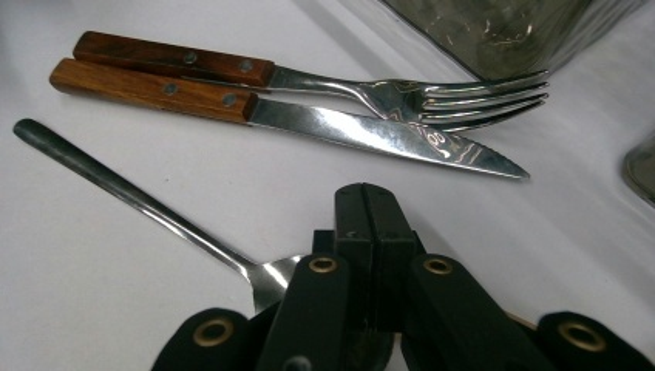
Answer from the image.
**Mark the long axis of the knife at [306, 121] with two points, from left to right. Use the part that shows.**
[50, 69] and [530, 168]

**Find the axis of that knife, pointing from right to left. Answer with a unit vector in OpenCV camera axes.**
(-0.97, -0.22, 0.13)

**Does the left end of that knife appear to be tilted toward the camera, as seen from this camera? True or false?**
False.

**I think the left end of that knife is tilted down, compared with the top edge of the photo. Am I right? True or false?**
False.

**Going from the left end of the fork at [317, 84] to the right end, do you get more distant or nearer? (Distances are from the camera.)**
Nearer.

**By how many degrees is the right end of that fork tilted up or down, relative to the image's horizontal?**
9° down.

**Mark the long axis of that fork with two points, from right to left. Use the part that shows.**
[538, 119] and [72, 46]

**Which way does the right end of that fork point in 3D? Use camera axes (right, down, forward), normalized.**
(0.98, 0.19, -0.12)

